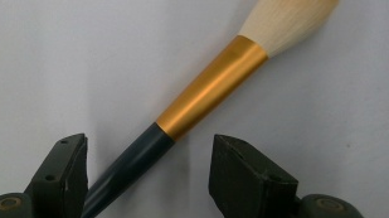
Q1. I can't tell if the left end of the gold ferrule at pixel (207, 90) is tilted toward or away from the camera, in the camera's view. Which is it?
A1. Toward the camera

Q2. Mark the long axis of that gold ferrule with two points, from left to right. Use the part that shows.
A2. (165, 132) and (256, 42)

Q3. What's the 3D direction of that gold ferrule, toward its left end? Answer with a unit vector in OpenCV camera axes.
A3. x=-0.71, y=0.70, z=-0.09

